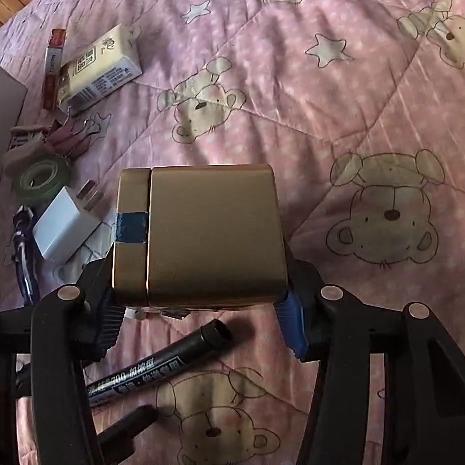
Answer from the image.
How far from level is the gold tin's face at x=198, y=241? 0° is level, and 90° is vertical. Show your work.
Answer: Normal (right, down, forward): x=0.07, y=-0.28, z=-0.96
Up: x=-0.32, y=-0.21, z=-0.92
Result: 23 deg
